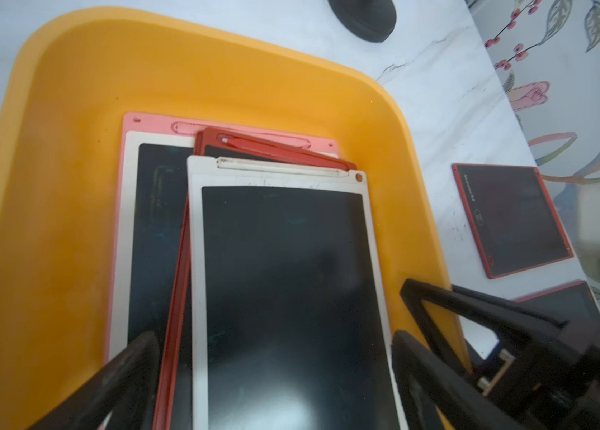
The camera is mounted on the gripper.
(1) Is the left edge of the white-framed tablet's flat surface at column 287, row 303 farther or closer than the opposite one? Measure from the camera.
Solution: Closer
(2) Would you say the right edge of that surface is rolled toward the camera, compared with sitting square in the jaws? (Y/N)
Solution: N
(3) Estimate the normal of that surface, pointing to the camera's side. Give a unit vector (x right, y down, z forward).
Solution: [0.45, -0.23, -0.86]
